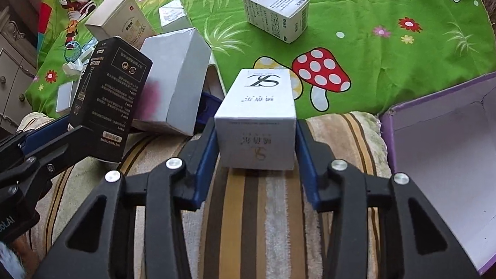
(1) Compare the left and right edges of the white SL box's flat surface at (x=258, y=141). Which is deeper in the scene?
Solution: The left edge
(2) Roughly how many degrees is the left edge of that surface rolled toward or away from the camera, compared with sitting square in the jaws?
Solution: 8 degrees away from the camera
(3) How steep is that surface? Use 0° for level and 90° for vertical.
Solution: 51 degrees
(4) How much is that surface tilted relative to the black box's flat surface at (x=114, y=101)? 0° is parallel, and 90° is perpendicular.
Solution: 73 degrees
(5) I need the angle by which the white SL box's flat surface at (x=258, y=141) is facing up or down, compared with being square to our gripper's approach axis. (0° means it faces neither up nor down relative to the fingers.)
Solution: 2 degrees down
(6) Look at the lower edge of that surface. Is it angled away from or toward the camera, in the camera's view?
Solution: Away from the camera
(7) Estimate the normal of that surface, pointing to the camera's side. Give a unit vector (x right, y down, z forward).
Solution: x=-0.17, y=0.59, z=-0.79
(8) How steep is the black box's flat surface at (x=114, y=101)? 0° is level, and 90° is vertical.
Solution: 78 degrees
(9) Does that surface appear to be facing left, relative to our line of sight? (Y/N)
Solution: N
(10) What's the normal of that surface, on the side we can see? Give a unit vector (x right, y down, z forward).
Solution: x=0.88, y=0.16, z=-0.45
